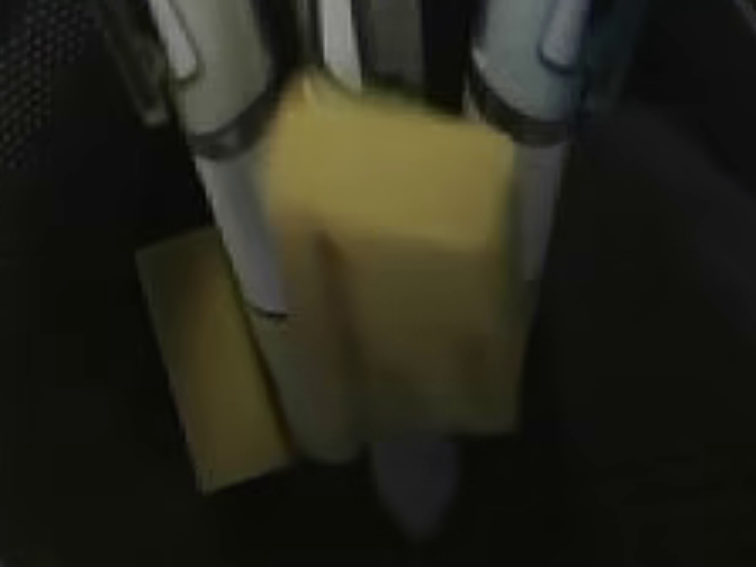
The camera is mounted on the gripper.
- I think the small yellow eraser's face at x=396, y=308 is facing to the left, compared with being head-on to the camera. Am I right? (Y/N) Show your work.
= Normal (right, down, forward): (-0.18, 0.88, -0.43)
Result: Y
